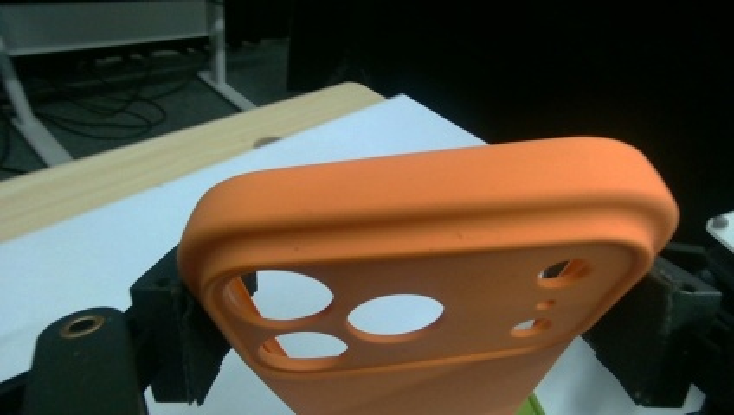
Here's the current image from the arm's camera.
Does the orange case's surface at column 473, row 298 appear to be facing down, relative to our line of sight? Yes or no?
yes
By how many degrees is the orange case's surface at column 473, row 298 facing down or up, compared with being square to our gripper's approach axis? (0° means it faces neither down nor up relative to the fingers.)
28 degrees down
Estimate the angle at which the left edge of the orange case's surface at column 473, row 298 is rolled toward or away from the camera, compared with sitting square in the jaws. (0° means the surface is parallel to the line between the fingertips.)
3 degrees toward
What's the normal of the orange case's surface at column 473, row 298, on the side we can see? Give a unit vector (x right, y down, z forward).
(0.05, 0.71, -0.70)
